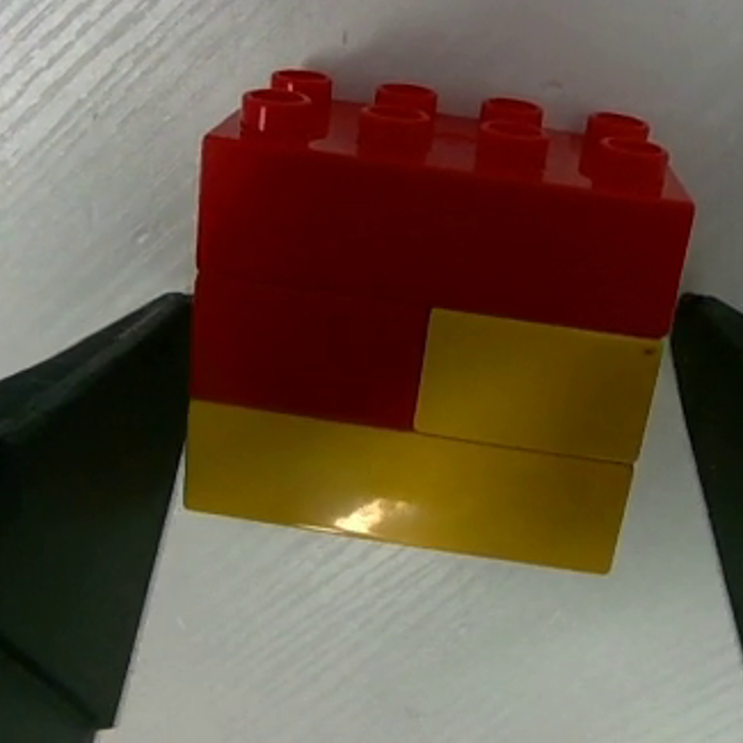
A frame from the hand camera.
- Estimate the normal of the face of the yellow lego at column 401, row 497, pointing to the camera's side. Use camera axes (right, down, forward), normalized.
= (-0.13, 0.48, -0.87)
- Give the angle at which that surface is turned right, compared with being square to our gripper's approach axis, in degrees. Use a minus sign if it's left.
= -3
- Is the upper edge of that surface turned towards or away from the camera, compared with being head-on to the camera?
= Towards
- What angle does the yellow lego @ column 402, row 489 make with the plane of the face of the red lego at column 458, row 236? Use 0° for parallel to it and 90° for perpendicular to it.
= 1°
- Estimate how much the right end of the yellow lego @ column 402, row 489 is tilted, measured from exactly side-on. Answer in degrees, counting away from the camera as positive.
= 0
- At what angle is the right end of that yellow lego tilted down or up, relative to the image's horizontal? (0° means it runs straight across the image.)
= Down by 9°
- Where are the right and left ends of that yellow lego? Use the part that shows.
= column 627, row 525 and column 180, row 453
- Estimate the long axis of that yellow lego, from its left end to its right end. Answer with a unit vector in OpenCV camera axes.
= (0.99, 0.16, -0.06)
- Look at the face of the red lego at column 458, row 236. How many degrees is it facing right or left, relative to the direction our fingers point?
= Left by 4°
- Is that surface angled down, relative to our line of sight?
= Yes
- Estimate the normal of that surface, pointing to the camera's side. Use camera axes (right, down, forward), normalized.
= (-0.14, 0.45, -0.88)
